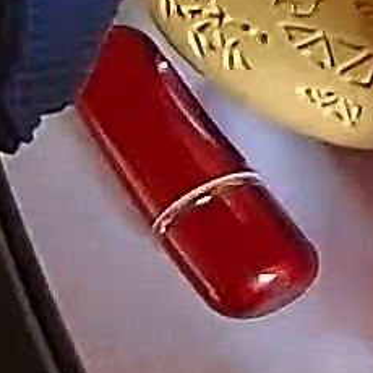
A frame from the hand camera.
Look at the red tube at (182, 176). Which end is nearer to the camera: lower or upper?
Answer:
Lower.
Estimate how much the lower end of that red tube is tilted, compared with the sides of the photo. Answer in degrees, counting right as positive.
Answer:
36
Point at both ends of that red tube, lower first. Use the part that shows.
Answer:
(283, 305) and (90, 38)
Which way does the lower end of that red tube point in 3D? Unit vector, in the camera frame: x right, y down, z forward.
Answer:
[0.50, 0.79, -0.36]
